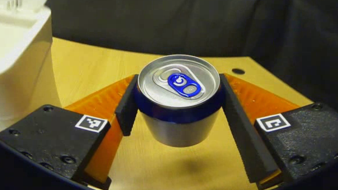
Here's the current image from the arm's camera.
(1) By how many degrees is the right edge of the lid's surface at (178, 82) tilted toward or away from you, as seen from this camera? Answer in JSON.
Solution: {"direction": "away", "degrees": 2}
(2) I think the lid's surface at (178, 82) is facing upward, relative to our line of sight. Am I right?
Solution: yes
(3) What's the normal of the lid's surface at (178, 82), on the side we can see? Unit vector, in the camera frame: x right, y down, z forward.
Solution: x=-0.01, y=-0.34, z=-0.94
